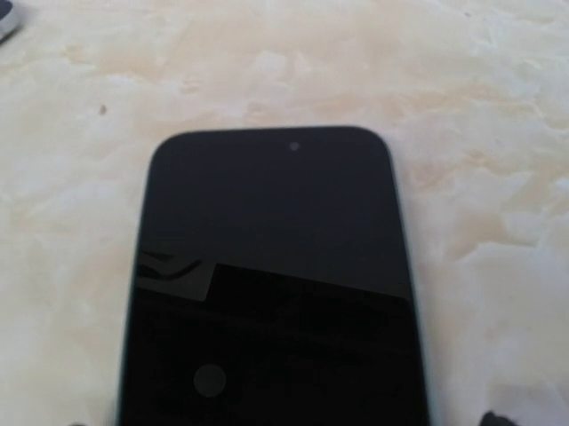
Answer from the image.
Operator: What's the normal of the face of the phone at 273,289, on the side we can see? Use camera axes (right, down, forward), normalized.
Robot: x=-0.03, y=-0.53, z=-0.85
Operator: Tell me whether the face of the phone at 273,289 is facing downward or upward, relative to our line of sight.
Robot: upward
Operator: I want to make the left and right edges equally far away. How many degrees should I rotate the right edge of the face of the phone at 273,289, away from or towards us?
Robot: turn it away from us by 3 degrees
